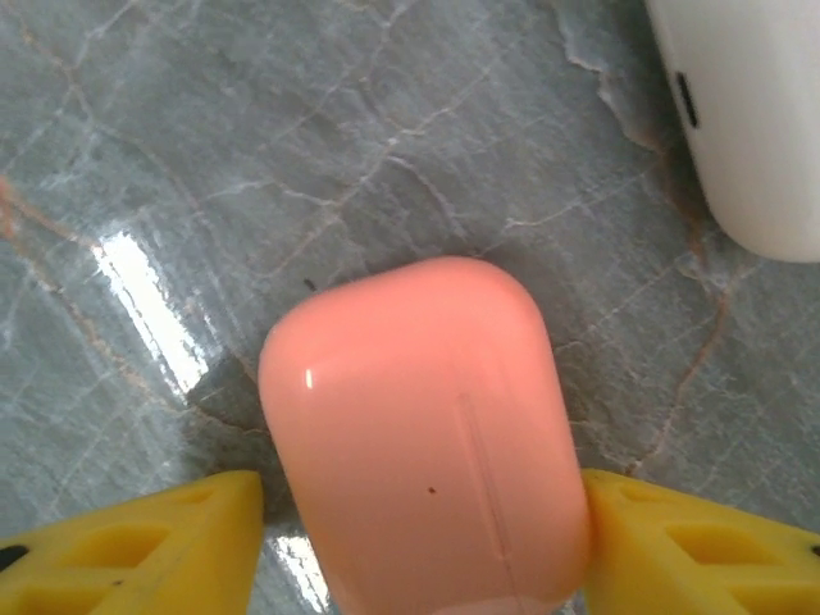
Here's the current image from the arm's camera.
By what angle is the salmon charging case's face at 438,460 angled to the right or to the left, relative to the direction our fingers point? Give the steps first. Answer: Normal (right, down, forward): x=0.00, y=0.18, z=-0.98
Fingers: x=0.01, y=-0.44, z=0.90
Result: 1 degree right.
